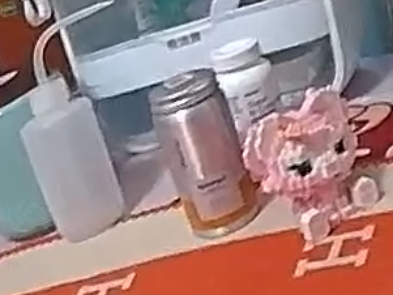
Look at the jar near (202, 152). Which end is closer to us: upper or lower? the upper end
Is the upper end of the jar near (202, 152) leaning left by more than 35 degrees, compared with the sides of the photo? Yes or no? no
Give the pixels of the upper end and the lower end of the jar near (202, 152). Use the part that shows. (176, 75) and (230, 230)
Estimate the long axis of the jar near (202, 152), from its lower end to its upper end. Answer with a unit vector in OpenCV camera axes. (-0.35, -0.90, -0.26)
